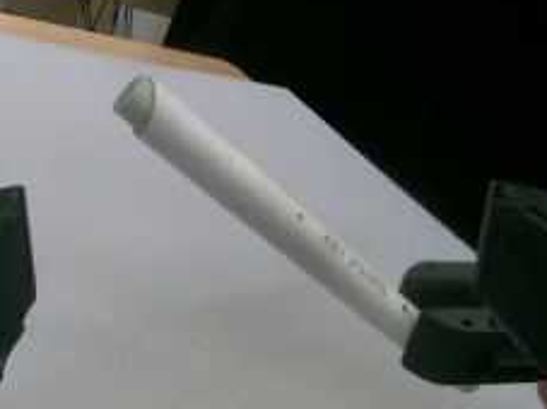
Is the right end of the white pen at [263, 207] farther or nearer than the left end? Farther.
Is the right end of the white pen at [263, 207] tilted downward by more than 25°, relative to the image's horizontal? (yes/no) Yes.
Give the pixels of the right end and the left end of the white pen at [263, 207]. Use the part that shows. [415, 334] and [123, 89]
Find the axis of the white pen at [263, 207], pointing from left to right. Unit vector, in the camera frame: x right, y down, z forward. (0.66, 0.56, 0.50)
